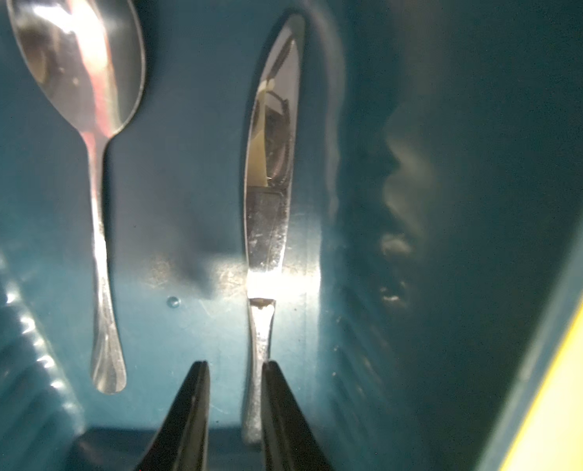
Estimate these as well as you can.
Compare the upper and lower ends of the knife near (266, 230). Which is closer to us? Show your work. Ends: upper (280, 14); lower (252, 444)
Axis, lower to upper (right, down, forward): [0.10, -0.91, -0.40]
Result: the upper end
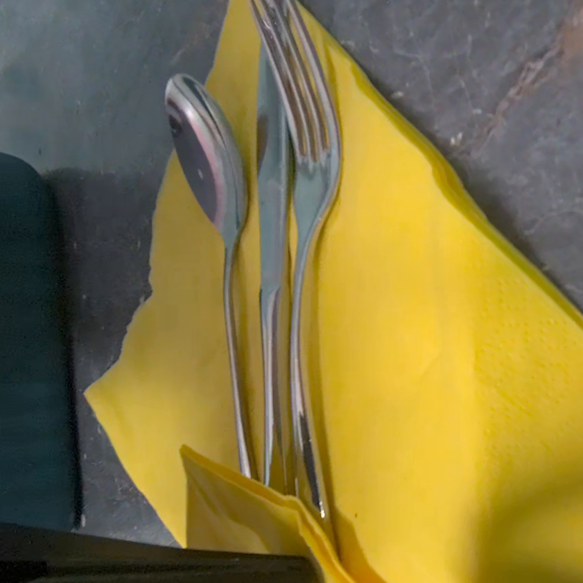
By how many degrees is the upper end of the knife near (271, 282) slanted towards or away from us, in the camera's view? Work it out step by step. Ends: upper (274, 57); lower (270, 484)
Axis, lower to upper (right, down, forward): [0.05, -1.00, -0.01]
Result: 0 deg
